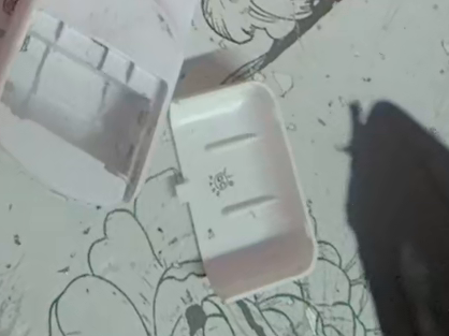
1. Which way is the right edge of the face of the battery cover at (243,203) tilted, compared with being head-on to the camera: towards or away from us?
away
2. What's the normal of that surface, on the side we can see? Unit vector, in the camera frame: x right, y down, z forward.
[0.41, 0.08, -0.91]
